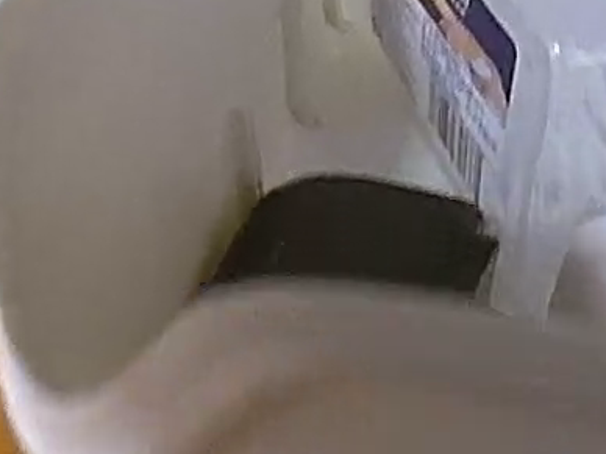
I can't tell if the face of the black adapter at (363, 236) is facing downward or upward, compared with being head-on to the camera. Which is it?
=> up
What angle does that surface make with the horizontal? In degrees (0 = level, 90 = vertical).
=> 0 degrees
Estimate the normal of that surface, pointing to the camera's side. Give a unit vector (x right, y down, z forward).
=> [-0.02, -0.69, -0.72]
